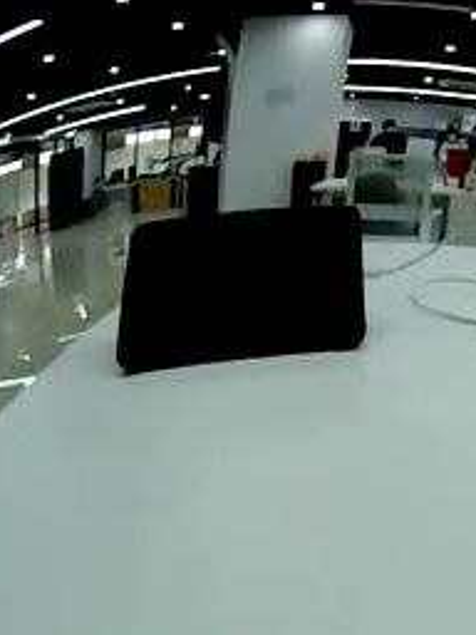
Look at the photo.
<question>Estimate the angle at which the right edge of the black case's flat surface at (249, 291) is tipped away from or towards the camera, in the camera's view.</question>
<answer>Towards the camera by 5°.</answer>
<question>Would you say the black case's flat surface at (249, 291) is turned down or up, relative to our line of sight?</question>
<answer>Up.</answer>
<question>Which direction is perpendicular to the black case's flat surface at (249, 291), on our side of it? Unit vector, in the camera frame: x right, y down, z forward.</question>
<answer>(-0.10, -0.26, -0.96)</answer>
